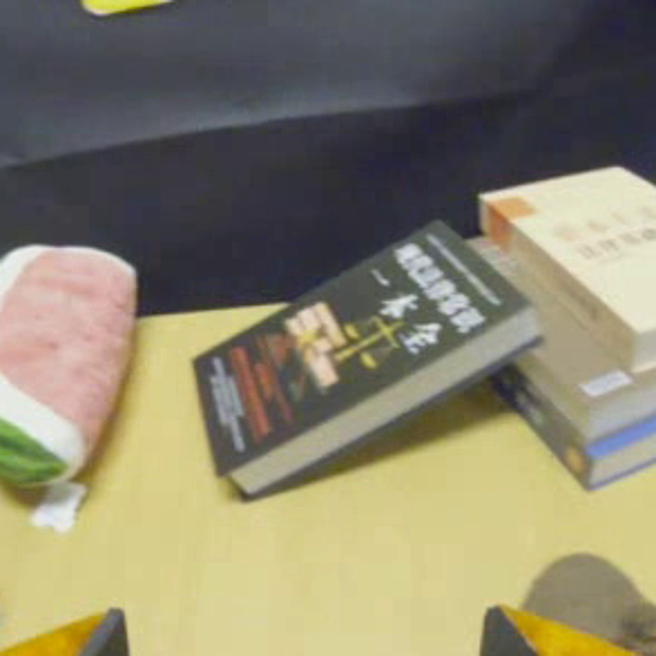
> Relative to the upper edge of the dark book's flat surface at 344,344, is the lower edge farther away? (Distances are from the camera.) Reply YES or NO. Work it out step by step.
Normal (right, down, forward): x=-0.45, y=-0.65, z=-0.61
Result: NO
